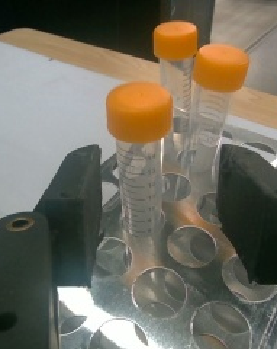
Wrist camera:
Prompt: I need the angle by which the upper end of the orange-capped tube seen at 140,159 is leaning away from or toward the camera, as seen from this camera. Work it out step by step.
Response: Ends: upper 136,83; lower 143,234
Axis, lower to upper (right, down, forward): [-0.04, -0.74, -0.67]
Result: 42° toward

